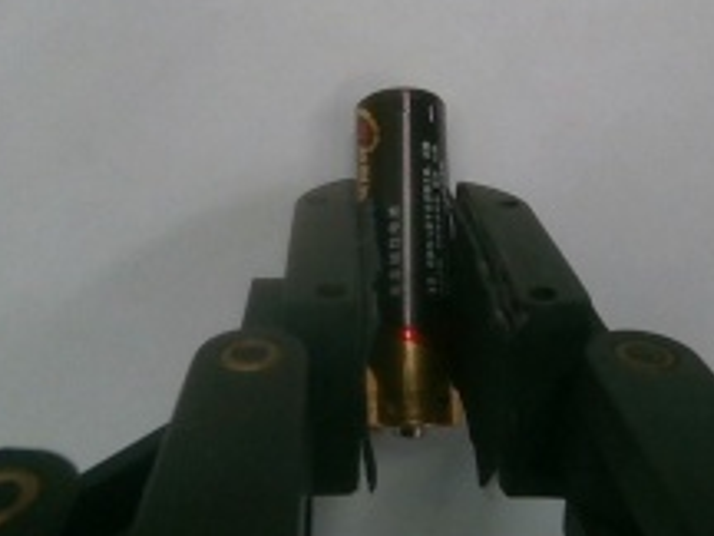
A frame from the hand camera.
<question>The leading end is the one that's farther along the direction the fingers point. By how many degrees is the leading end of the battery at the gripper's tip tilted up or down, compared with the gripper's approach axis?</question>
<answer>61° up</answer>
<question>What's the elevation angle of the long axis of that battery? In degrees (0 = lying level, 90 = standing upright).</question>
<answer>4°</answer>
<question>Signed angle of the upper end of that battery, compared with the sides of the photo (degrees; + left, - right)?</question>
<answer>3</answer>
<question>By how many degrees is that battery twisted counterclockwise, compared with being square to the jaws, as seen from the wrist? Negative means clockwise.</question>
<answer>2</answer>
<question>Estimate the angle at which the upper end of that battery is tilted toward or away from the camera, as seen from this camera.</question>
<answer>7° away from the camera</answer>
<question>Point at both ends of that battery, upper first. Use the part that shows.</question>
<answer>(399, 89) and (416, 435)</answer>
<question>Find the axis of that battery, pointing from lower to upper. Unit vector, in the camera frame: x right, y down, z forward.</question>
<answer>[-0.03, -0.99, 0.11]</answer>
